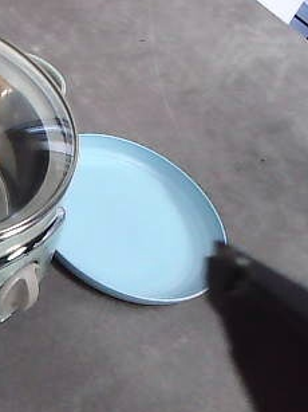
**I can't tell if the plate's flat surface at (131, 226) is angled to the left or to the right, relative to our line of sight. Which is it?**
To the right.

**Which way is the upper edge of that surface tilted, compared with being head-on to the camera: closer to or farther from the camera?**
Farther from the camera.

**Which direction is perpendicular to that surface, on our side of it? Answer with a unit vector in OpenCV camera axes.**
[0.42, -0.65, -0.64]

